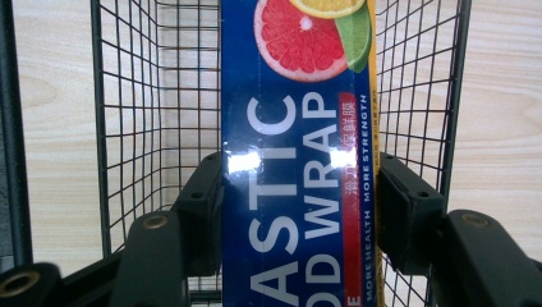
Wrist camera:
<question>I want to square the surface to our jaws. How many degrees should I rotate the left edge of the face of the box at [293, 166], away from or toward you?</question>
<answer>Turn it toward me by 2 degrees</answer>
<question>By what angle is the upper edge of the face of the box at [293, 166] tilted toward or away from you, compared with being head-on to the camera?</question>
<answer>0 degrees</answer>
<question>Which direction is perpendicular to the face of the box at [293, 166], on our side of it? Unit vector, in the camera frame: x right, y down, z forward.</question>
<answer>x=-0.03, y=-0.04, z=-1.00</answer>
